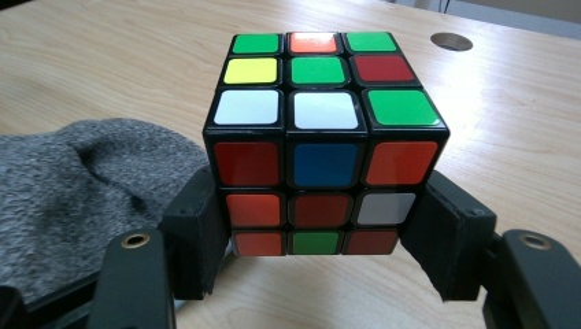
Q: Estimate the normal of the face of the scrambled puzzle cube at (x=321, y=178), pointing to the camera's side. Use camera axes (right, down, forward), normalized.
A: [0.01, 0.65, -0.76]
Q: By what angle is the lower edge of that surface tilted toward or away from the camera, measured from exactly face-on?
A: 44 deg away from the camera
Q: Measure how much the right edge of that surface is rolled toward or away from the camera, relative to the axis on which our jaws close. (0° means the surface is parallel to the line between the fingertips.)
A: 0 deg
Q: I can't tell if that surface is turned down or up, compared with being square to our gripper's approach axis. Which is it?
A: Down
